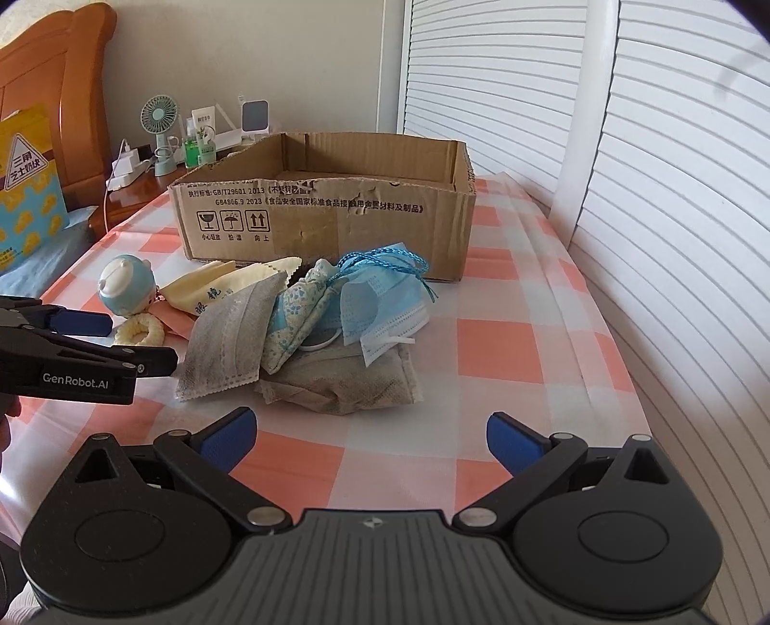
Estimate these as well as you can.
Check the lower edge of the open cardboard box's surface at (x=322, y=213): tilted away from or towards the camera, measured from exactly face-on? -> Away
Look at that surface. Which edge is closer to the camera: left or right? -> Right
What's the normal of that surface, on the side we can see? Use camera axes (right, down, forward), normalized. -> (-0.14, 0.61, -0.78)
